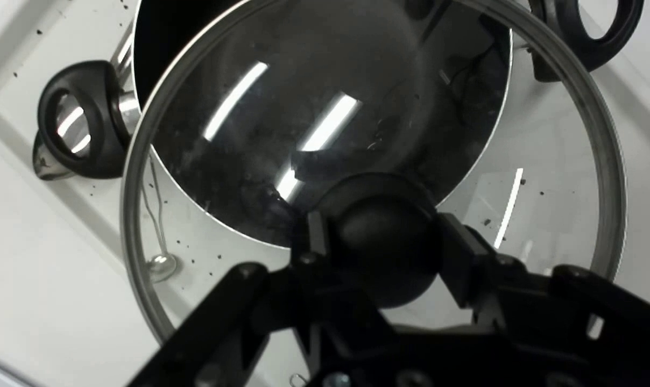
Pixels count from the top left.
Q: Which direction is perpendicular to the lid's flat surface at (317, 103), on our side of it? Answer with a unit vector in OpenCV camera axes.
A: [0.05, 0.23, -0.97]
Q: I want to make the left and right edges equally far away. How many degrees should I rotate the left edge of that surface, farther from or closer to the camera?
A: turn it farther from the camera by 2°
